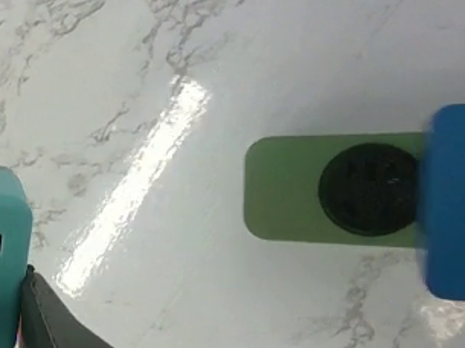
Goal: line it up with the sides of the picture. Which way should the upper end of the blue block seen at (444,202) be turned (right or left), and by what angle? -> turn it 1 deg left
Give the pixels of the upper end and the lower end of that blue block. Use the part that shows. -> (446,106) and (442,298)
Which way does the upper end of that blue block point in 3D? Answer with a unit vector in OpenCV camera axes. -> (0.00, -1.00, 0.02)
